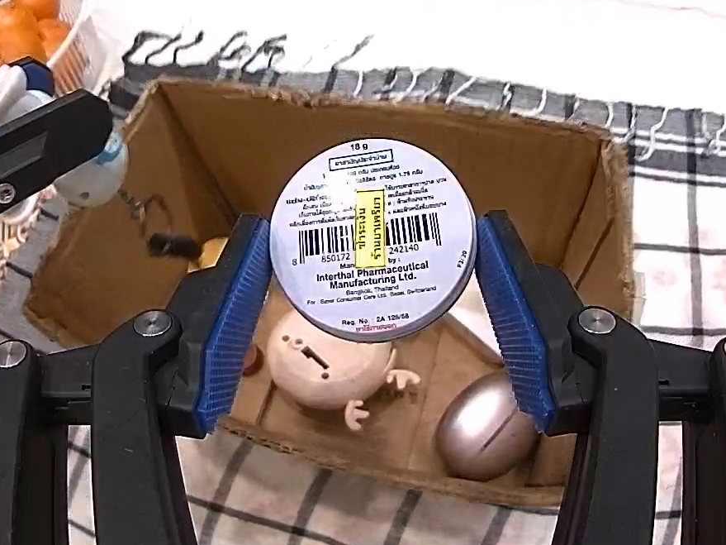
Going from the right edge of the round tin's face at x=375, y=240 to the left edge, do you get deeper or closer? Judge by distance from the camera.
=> deeper
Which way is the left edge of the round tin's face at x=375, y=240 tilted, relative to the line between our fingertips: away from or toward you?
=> away
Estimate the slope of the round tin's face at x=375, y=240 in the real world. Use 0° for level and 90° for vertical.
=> 12°
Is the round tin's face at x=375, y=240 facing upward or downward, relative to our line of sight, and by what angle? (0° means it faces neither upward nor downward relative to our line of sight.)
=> up by 15°
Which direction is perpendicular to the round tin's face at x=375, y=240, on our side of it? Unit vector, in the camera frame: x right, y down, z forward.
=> [-0.17, -0.19, -0.97]
